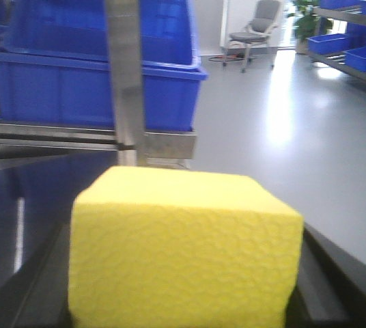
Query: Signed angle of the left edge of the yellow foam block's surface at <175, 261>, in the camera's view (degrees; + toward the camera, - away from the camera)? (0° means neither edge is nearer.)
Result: 5
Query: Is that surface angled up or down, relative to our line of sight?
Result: down
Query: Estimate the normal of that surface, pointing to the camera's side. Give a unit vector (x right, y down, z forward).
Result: [0.10, 0.27, -0.96]
